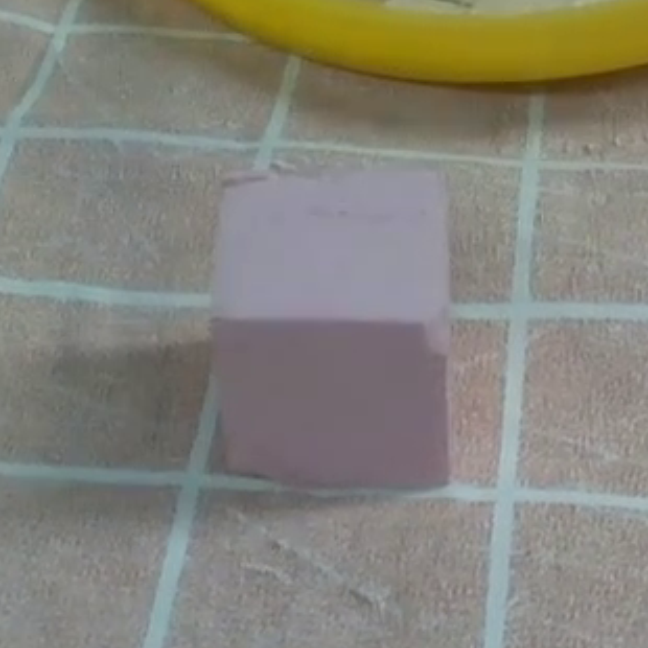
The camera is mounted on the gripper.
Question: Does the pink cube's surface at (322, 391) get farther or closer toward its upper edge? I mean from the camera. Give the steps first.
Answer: Normal (right, down, forward): [-0.08, 0.67, -0.73]
Result: Closer

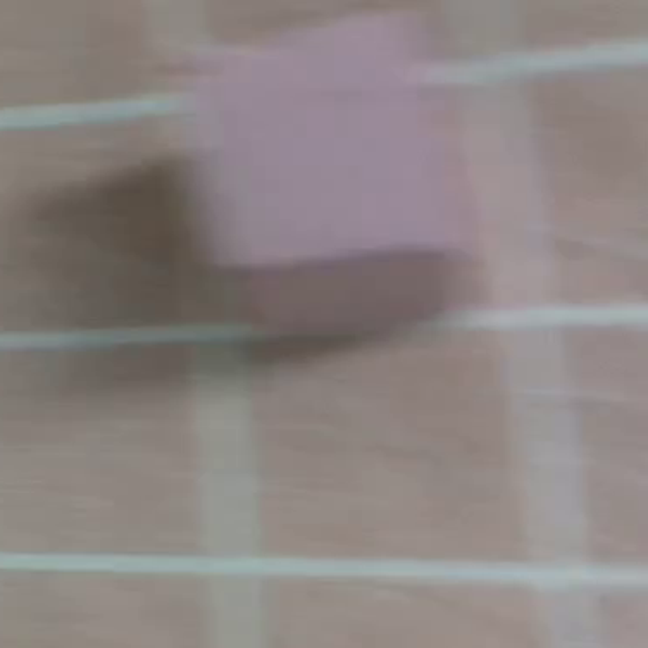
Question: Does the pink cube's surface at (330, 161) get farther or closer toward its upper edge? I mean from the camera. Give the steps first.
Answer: Normal (right, down, forward): [-0.05, -0.30, -0.95]
Result: Farther

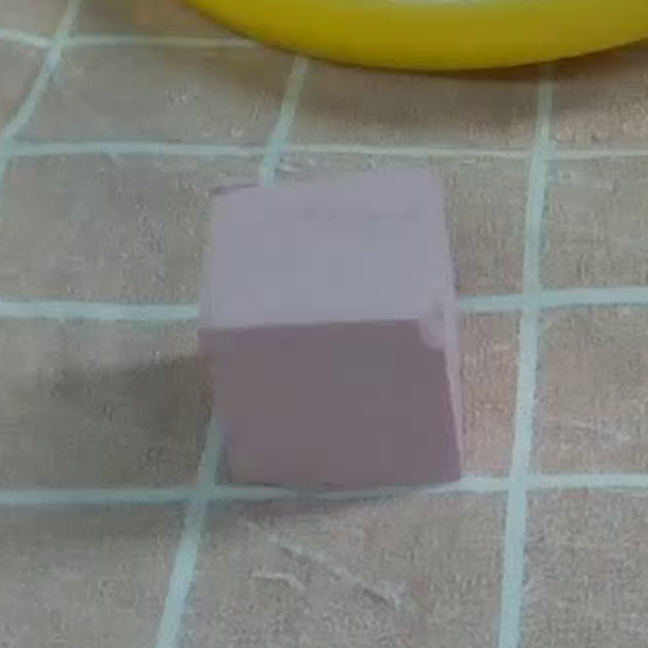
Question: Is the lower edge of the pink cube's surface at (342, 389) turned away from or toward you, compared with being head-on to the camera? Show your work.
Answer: Normal (right, down, forward): [-0.09, 0.69, -0.72]
Result: Away

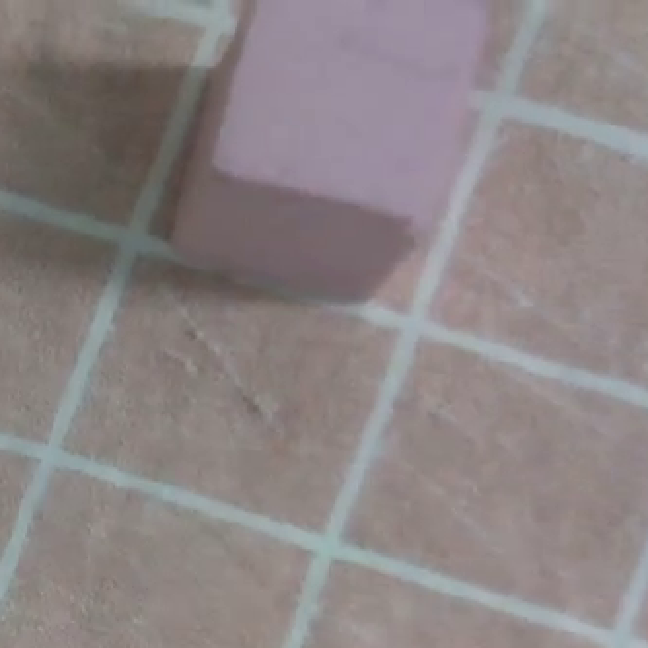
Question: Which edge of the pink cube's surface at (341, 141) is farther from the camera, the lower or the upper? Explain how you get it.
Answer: Normal (right, down, forward): [0.23, -0.31, -0.92]
Result: Upper

